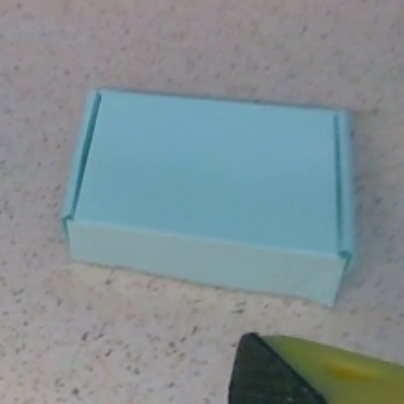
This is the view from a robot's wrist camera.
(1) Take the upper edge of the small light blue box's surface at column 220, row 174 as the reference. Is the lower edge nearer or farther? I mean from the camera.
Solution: Nearer
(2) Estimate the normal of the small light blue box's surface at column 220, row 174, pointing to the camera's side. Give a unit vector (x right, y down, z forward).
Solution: [0.05, -0.54, -0.84]
